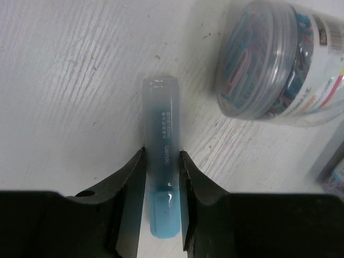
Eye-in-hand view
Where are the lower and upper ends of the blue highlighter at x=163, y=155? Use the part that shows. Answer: x=165, y=238 and x=161, y=77
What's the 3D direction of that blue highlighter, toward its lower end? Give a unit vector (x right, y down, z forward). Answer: x=0.01, y=0.98, z=0.20
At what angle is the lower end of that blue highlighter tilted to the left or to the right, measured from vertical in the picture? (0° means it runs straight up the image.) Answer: right by 1°
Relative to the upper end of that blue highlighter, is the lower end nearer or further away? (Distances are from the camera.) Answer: further away
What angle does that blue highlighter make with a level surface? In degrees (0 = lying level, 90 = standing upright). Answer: 5°
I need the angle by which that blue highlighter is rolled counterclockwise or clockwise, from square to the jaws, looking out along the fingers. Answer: CCW by 2°
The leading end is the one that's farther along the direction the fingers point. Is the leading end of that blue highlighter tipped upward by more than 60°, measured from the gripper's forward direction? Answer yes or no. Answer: no
